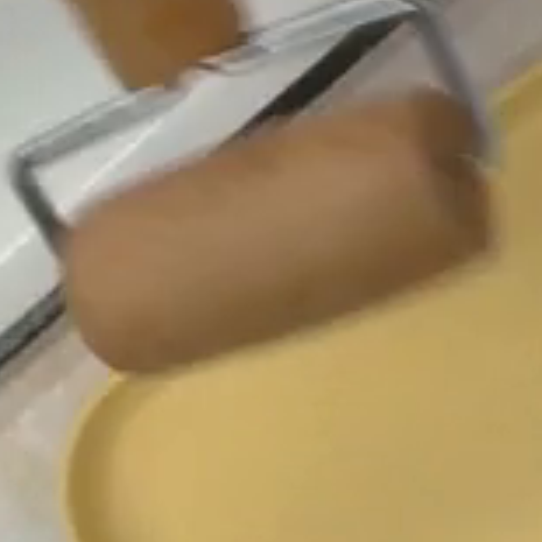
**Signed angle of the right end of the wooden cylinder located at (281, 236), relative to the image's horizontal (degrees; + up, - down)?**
21

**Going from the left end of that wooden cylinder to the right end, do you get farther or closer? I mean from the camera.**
closer

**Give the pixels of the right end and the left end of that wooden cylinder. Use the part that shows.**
(487, 156) and (72, 317)

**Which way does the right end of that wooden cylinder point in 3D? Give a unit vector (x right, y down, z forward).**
x=0.88, y=-0.33, z=-0.33

